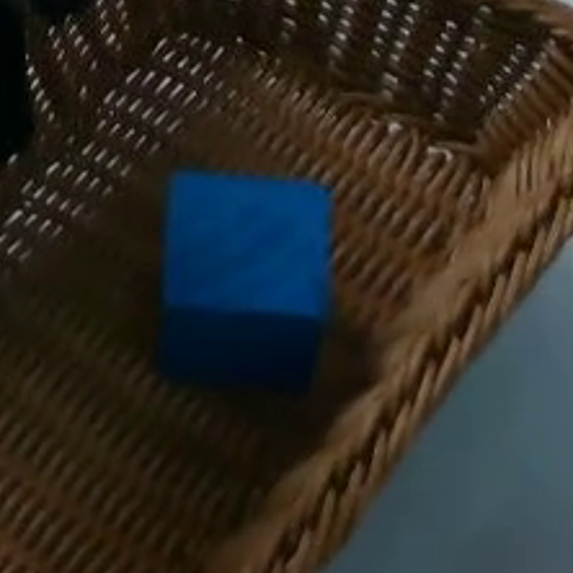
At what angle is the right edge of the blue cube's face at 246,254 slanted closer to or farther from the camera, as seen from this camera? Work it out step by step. Normal (right, down, forward): x=0.05, y=-0.58, z=-0.81
Result: farther from the camera by 2 deg
